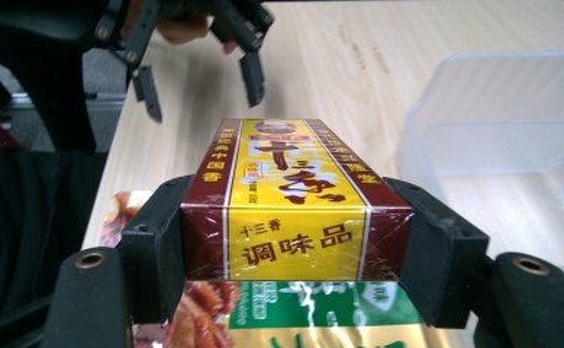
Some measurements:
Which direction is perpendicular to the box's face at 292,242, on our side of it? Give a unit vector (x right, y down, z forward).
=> (0.09, 0.30, -0.95)
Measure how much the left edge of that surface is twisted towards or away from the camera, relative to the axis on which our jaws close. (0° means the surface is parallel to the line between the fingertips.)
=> 1° towards
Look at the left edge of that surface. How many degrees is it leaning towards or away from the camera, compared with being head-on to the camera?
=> 8° towards
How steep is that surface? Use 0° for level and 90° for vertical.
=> 53°
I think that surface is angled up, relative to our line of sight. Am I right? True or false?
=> false
